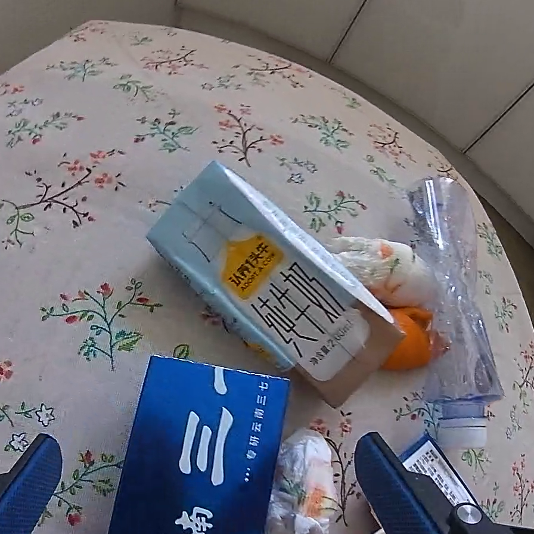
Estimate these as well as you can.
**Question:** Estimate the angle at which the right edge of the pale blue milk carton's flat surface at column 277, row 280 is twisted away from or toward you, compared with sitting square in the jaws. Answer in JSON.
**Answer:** {"direction": "toward", "degrees": 14}

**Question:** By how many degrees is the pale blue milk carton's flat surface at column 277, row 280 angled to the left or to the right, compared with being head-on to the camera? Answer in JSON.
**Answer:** {"direction": "left", "degrees": 3}

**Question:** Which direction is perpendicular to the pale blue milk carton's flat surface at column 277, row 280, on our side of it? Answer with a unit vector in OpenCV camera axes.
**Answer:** [-0.08, -0.04, -1.00]

